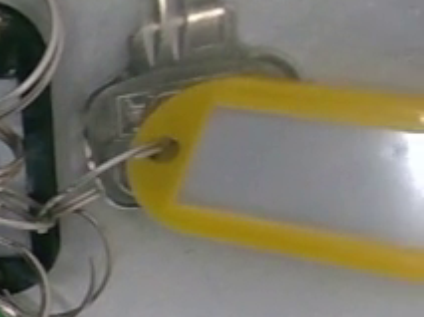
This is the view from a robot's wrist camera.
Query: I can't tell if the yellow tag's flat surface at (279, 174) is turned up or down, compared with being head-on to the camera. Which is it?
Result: Down.
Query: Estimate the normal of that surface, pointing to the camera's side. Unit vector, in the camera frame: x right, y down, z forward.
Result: (-0.01, 0.24, -0.97)
